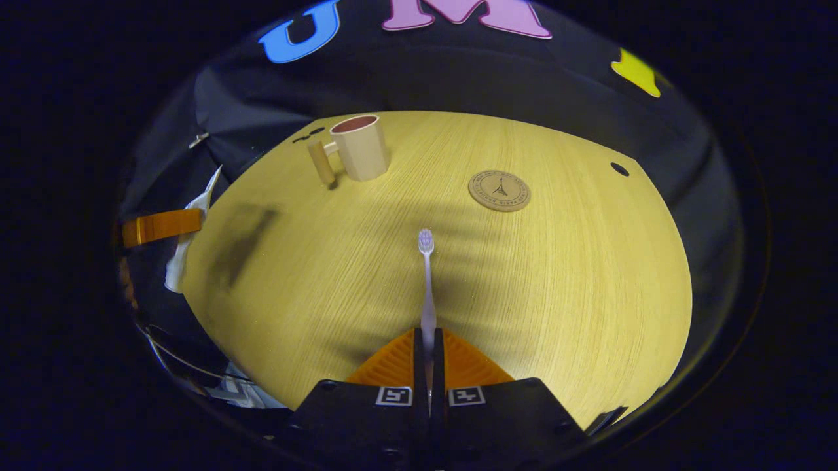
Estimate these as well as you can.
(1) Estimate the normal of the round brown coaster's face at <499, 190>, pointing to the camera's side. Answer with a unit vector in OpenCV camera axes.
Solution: [-0.09, -0.55, -0.83]
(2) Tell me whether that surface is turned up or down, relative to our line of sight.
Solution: Up
